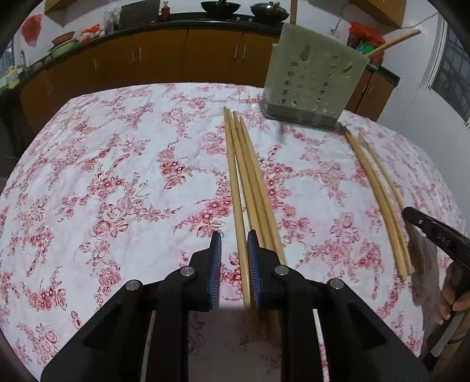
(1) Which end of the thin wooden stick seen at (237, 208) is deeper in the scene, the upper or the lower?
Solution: the upper end
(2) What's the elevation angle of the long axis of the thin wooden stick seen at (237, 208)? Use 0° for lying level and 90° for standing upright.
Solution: 0°
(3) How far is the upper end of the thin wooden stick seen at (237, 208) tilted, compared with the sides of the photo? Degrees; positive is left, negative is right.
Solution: 7
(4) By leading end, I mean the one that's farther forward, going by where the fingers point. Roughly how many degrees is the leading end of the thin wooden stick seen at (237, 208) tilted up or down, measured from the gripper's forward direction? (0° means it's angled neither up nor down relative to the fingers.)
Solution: 39° up
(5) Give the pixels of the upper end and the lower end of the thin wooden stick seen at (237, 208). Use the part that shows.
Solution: (225, 107) and (249, 308)
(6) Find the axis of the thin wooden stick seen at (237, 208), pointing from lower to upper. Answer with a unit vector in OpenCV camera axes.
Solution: (-0.10, -0.81, 0.58)
